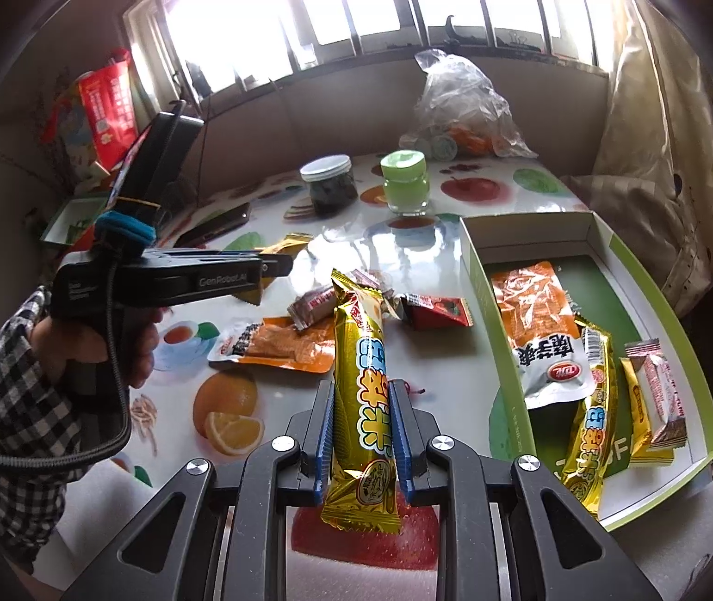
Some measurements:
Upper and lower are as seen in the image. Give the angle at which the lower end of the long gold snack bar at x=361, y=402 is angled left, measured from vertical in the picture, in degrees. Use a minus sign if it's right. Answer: 0
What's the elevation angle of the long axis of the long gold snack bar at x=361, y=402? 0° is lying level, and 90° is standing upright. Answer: 1°
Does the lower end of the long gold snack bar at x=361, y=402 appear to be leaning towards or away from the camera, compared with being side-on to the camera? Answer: towards the camera
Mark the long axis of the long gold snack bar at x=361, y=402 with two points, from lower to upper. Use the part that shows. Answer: x=362, y=534 and x=360, y=269
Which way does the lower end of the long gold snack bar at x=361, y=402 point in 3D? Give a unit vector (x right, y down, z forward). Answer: (0.00, 0.72, -0.69)
